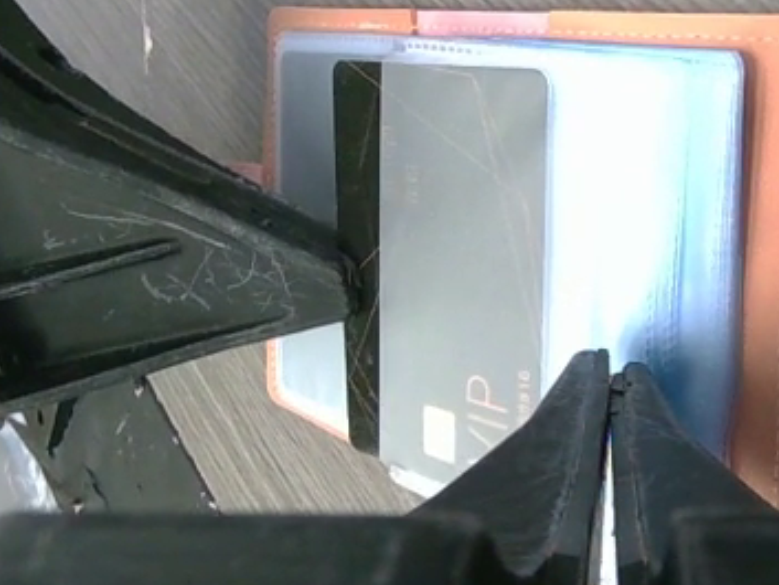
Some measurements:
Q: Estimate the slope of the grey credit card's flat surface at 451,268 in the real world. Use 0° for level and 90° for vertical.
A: 4°
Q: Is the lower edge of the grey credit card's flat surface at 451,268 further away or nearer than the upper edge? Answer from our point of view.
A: further away
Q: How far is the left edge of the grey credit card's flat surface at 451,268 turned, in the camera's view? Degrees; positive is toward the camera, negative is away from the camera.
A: -46
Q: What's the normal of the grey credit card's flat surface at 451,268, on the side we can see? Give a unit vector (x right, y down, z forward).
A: x=-0.76, y=0.13, z=-0.63
